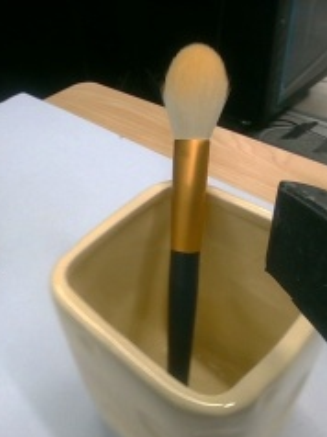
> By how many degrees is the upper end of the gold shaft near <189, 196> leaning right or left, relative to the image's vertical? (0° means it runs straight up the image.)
right by 3 deg
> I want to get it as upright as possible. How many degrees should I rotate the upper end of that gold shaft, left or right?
turn it left by 3 deg
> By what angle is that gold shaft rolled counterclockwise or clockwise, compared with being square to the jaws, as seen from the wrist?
clockwise by 1 deg
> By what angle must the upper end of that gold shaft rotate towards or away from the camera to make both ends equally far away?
turn it away from the camera by 6 deg
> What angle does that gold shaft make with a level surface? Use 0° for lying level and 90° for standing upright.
56 deg
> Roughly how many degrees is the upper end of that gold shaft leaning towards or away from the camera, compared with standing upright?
away by 34 deg
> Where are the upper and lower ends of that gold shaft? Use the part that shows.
<192, 140> and <186, 252>
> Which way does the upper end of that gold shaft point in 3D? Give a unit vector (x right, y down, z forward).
(0.05, -0.99, -0.15)
